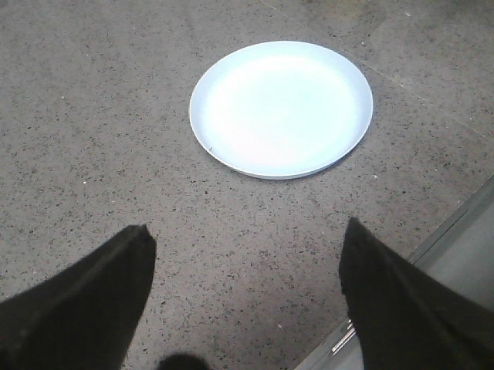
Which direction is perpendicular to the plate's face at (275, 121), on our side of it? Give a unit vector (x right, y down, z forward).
[-0.08, -0.54, -0.84]
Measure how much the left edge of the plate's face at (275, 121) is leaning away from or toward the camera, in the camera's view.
2 degrees away from the camera
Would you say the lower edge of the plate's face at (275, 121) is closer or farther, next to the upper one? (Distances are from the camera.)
closer
